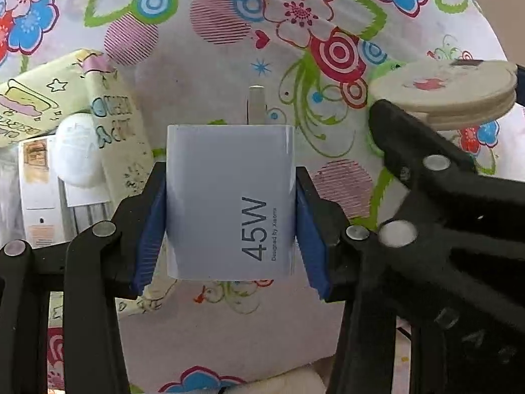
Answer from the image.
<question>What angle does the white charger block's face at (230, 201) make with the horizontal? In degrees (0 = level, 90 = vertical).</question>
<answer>5°</answer>
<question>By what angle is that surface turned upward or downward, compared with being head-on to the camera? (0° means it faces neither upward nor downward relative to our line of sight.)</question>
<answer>down by 7°</answer>
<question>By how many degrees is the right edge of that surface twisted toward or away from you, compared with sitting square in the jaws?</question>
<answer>toward by 2°</answer>
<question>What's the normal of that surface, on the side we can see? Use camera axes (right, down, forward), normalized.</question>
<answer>[0.09, 0.11, -0.99]</answer>
